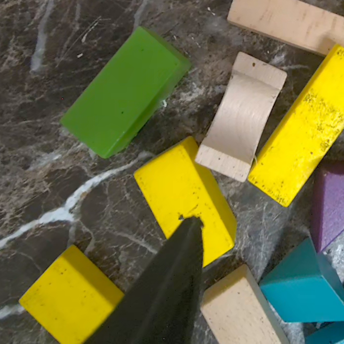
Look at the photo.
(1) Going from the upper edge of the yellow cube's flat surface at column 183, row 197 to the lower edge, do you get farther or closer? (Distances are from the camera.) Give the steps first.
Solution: Normal (right, down, forward): x=-0.23, y=0.25, z=-0.94
Result: Farther.
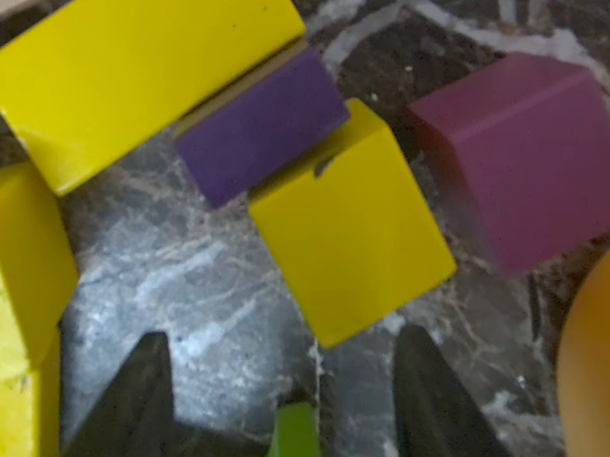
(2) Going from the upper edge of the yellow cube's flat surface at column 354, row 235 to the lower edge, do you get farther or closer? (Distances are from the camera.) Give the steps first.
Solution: Normal (right, down, forward): x=0.10, y=0.39, z=-0.91
Result: Farther.
